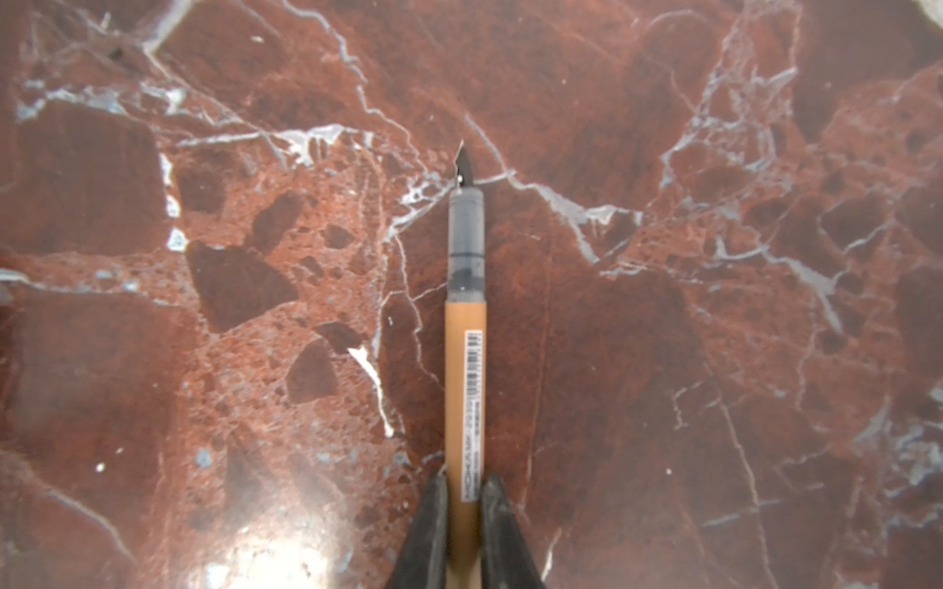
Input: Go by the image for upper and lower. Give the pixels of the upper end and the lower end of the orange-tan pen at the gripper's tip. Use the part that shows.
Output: (465,145) and (464,587)
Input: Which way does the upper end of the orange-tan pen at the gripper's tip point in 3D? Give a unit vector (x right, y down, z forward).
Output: x=0.00, y=-0.99, z=0.12
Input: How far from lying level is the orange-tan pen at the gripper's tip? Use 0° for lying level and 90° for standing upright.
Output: 3 degrees
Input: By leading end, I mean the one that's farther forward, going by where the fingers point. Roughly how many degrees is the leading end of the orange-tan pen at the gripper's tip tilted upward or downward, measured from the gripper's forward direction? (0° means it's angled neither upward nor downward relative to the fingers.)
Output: 57 degrees up
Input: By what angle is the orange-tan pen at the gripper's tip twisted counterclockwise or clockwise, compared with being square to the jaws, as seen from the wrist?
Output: 1 degree CW
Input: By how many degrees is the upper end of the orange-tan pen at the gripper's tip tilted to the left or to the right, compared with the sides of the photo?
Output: 0 degrees
